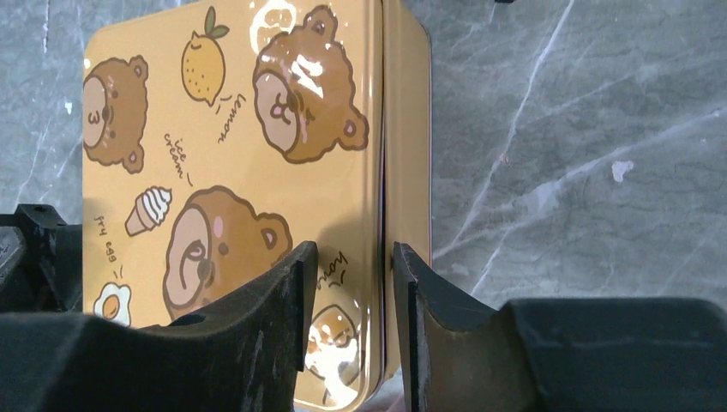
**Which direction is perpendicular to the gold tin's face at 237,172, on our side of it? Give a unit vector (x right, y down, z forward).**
(-0.42, 0.03, -0.91)

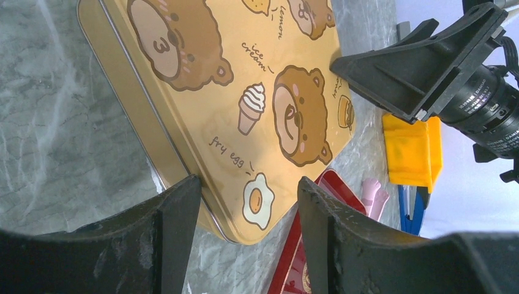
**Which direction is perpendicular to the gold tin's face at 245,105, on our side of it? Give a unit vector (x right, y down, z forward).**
(0.68, -0.03, -0.73)

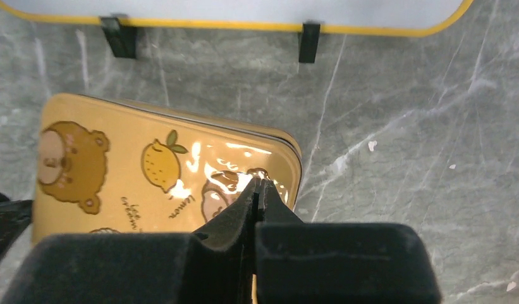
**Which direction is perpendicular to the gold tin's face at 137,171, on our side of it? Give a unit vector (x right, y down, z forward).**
(-0.17, 0.15, -0.97)

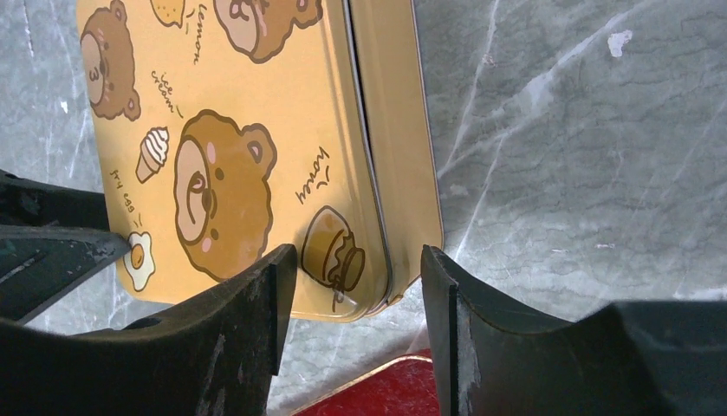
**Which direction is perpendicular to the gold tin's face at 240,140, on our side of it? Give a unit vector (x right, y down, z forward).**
(-0.53, 0.14, -0.83)

